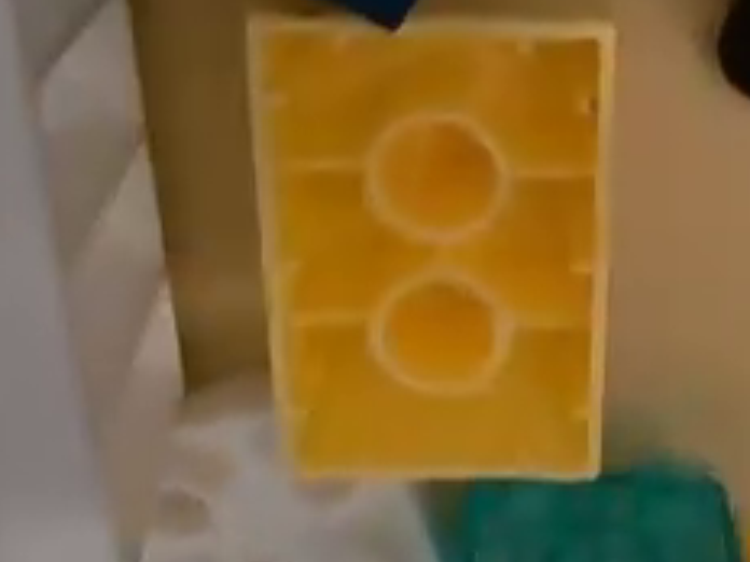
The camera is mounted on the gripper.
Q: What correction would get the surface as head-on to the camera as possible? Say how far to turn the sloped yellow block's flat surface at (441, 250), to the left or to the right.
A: Turn it right by 4°.
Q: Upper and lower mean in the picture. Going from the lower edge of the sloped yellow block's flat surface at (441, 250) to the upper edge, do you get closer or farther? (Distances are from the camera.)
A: Closer.
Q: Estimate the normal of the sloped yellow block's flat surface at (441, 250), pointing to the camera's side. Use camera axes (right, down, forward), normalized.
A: x=-0.10, y=0.49, z=-0.87
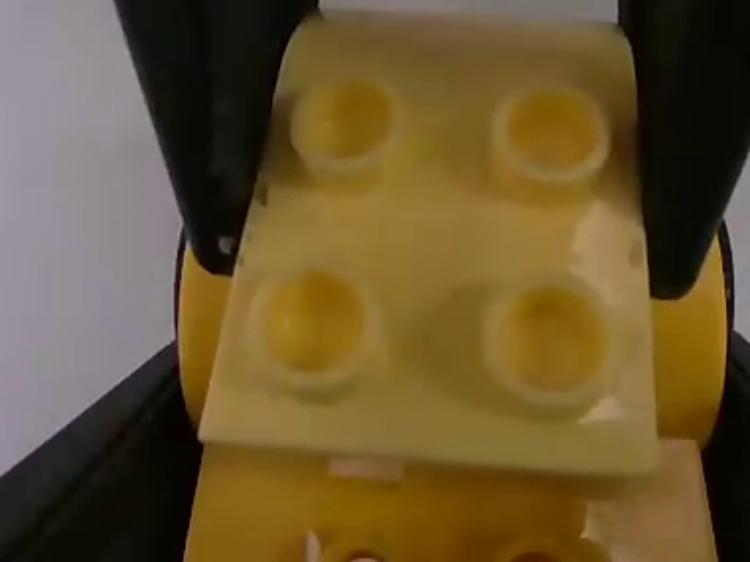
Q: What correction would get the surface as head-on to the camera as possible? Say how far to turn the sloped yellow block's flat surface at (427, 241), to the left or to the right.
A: Turn it right by 6°.
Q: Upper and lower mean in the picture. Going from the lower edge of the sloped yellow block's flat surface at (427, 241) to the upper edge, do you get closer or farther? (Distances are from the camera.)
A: Farther.
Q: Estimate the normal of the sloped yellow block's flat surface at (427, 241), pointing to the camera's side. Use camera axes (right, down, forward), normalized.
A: x=-0.16, y=-0.20, z=-0.97
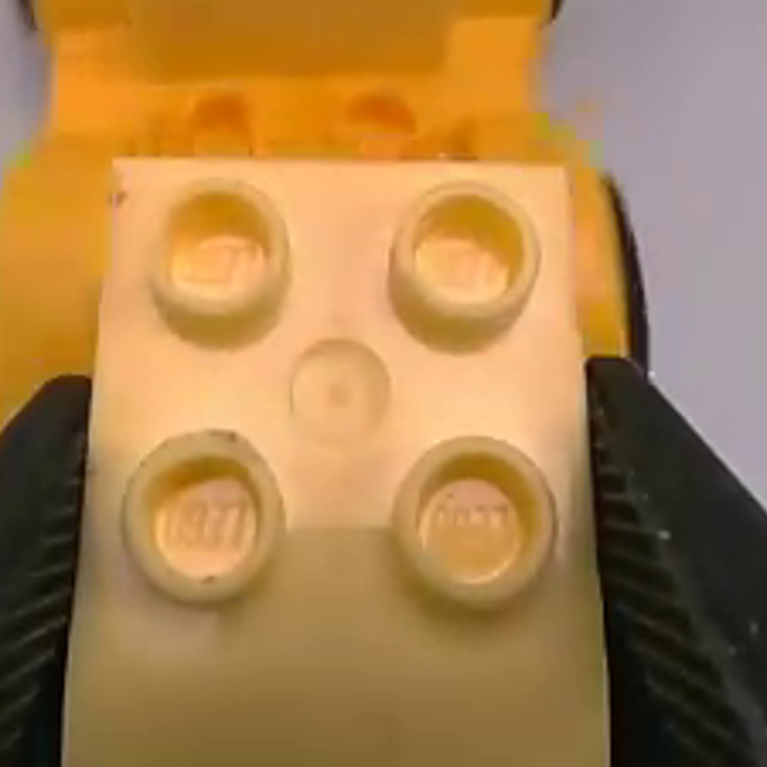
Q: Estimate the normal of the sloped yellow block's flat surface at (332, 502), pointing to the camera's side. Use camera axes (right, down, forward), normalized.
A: x=0.02, y=-0.22, z=-0.98
